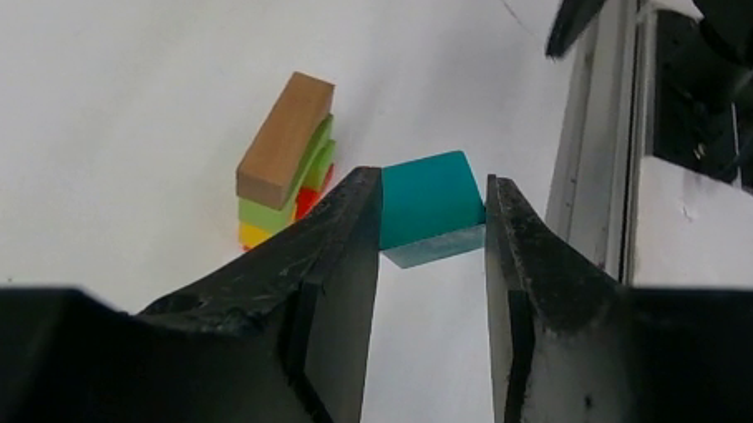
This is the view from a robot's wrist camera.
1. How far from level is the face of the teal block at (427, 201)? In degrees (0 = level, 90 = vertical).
25°.
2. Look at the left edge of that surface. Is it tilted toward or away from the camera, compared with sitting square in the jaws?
Away from the camera.
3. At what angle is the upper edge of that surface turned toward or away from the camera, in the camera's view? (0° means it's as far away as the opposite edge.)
Away from the camera by 45°.
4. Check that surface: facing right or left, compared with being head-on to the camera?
Left.
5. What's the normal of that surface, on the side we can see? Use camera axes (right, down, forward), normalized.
(-0.22, -0.68, -0.70)
